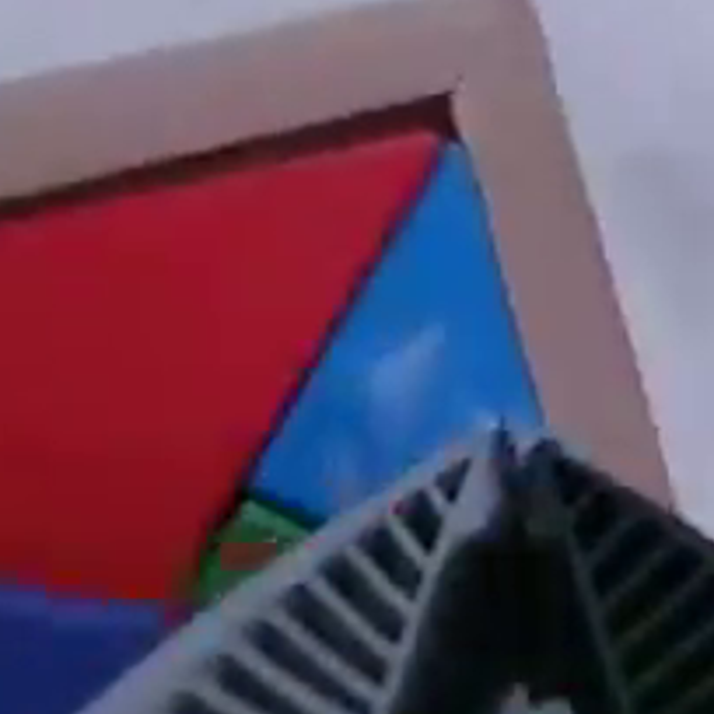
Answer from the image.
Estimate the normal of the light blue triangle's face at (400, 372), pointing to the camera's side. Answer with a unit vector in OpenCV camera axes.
[0.13, -0.10, -0.99]
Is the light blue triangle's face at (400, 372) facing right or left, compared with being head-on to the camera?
Right
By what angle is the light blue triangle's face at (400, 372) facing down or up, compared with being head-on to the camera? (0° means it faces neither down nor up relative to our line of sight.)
Up by 5°
